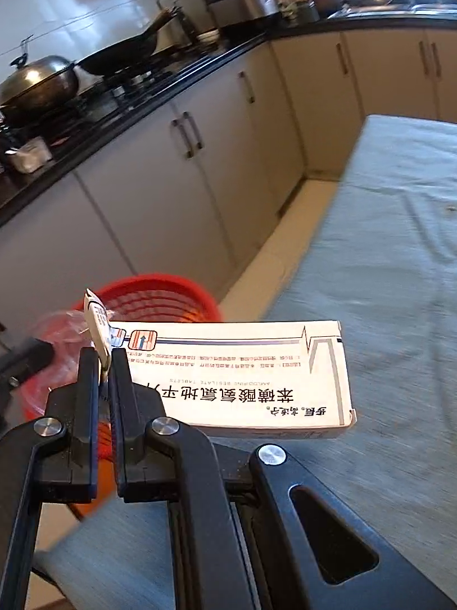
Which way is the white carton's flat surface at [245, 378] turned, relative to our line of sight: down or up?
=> up
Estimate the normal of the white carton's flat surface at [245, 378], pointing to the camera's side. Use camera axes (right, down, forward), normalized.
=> x=0.03, y=-0.64, z=-0.77
